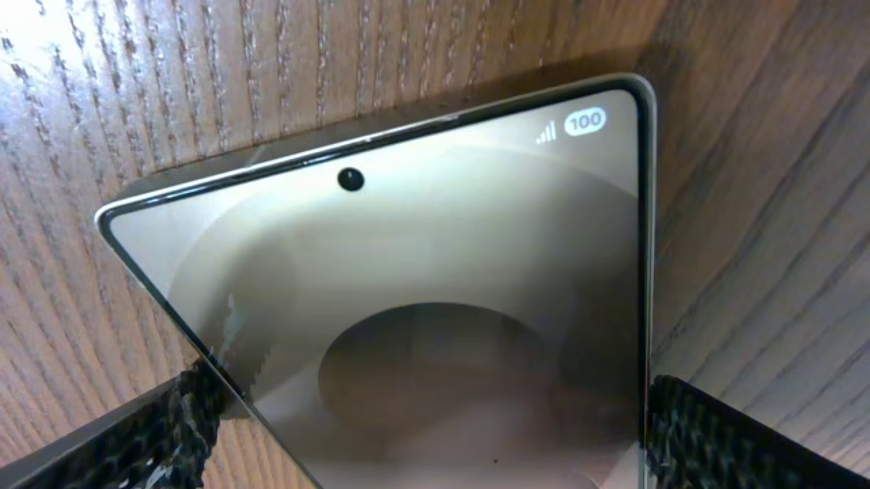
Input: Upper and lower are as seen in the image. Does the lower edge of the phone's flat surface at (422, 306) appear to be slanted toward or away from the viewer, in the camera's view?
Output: Away.
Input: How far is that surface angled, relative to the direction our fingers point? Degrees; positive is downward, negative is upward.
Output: 7
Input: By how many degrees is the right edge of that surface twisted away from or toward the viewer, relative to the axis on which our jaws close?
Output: 0 deg.
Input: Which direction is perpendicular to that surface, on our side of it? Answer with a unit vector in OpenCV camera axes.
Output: (-0.01, 0.55, -0.84)
